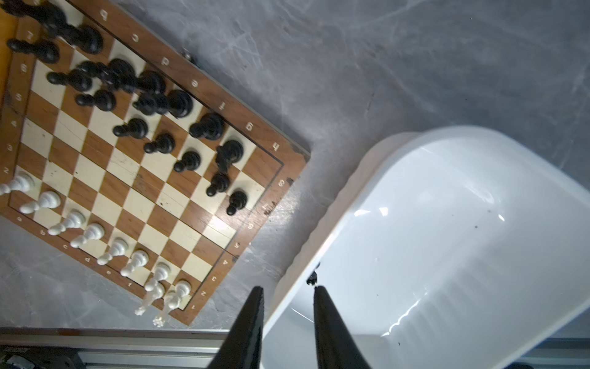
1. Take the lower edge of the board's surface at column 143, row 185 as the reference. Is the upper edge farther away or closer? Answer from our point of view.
Closer
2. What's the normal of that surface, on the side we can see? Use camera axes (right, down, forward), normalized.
x=-0.06, y=0.35, z=-0.94
